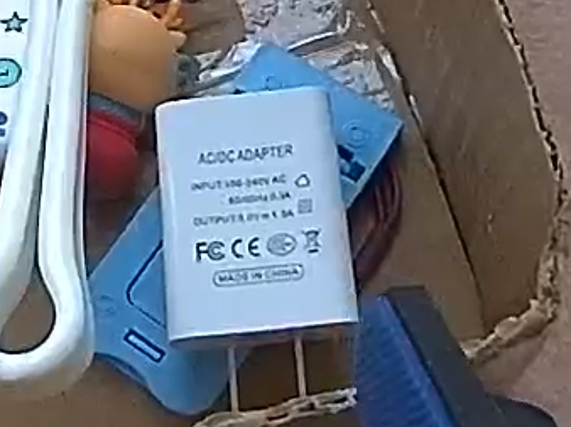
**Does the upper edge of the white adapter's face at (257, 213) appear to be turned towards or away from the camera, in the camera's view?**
away from the camera

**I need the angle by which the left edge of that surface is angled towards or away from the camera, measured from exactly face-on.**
1° away from the camera

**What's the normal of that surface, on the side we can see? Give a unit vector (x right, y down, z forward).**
[0.00, -0.26, -0.97]

